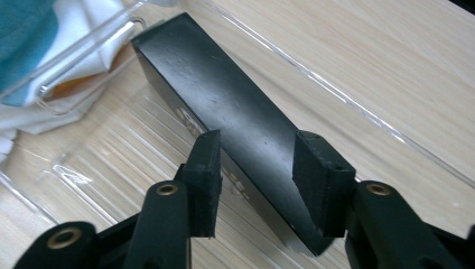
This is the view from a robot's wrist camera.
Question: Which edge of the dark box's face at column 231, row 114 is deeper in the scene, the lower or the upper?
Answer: The upper edge.

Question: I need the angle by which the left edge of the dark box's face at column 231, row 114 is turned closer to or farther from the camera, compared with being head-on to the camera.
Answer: Closer to the camera by 6°.

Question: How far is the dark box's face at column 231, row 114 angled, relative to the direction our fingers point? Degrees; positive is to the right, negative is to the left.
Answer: 7

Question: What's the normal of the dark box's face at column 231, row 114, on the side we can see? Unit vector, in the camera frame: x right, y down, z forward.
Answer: [0.11, -0.31, -0.94]

